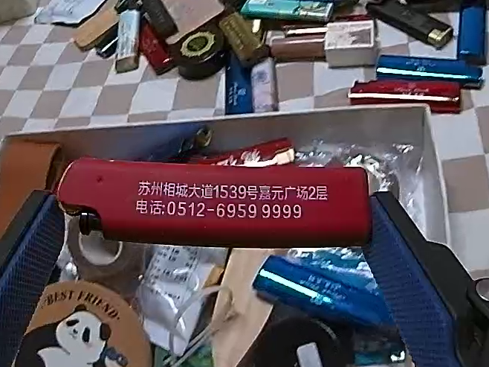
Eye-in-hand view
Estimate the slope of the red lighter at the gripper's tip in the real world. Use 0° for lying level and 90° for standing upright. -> 19 deg.
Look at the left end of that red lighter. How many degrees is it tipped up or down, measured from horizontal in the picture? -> Up by 3 deg.
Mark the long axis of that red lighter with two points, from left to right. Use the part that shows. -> 55,194 and 371,210
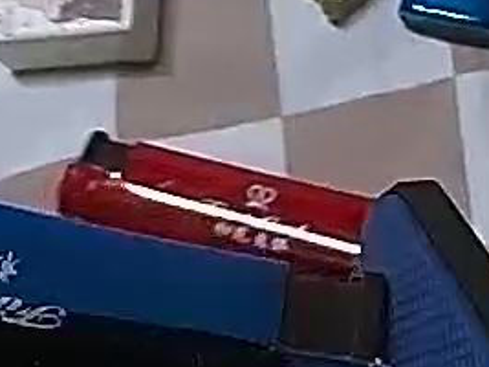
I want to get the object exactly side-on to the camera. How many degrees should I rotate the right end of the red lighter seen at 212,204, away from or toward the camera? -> Turn it away from the camera by 18 deg.
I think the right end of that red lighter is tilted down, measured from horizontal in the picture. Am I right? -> Yes.
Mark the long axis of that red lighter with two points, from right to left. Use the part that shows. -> 366,233 and 59,172
